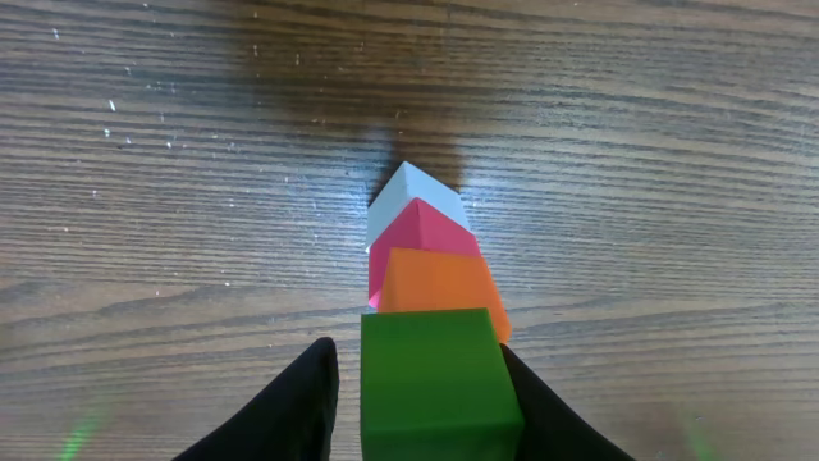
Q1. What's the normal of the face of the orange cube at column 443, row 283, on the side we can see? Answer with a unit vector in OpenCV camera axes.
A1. [0.26, -0.78, -0.57]

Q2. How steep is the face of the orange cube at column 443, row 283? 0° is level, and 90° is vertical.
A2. 87°.

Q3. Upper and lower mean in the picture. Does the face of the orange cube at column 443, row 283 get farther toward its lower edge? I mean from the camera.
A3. No.

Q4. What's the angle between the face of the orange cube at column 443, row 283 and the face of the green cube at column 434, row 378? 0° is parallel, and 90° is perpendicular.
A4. 14°.

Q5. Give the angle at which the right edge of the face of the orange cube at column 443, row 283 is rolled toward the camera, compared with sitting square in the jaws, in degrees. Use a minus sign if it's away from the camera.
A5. -18

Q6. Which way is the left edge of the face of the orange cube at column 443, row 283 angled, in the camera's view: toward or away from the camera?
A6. Toward the camera.

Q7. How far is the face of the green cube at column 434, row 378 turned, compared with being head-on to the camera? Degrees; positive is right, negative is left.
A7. 5

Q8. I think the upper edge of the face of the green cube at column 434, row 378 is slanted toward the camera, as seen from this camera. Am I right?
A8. No.

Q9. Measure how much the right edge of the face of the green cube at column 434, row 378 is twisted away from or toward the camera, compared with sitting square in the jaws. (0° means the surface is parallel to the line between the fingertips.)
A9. 5° away from the camera.

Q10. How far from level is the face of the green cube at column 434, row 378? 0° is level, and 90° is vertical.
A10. 83°.

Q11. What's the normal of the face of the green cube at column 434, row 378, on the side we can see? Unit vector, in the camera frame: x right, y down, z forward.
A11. [0.03, -0.76, -0.65]

